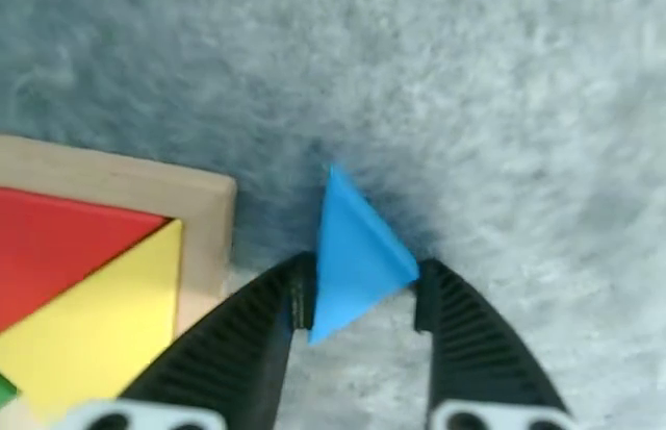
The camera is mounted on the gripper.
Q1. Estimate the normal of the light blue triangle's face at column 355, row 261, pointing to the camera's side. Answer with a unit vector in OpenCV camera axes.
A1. [0.01, 0.39, -0.92]

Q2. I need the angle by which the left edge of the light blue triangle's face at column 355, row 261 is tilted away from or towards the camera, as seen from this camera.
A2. 4° towards.

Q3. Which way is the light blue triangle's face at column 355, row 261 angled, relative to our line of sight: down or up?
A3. Down.

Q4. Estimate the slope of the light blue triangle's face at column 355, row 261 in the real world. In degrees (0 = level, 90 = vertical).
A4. 5°.

